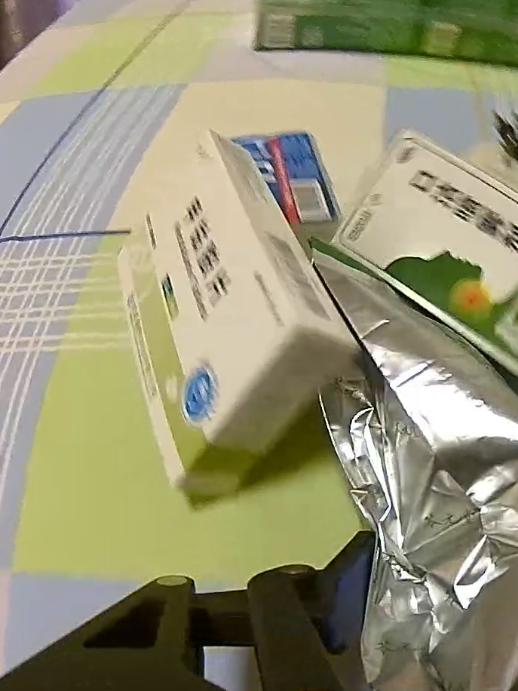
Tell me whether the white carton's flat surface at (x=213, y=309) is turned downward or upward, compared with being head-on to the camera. Up.
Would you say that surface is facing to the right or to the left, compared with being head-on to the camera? Left.
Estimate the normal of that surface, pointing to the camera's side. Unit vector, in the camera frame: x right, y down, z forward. x=-0.75, y=-0.20, z=-0.63
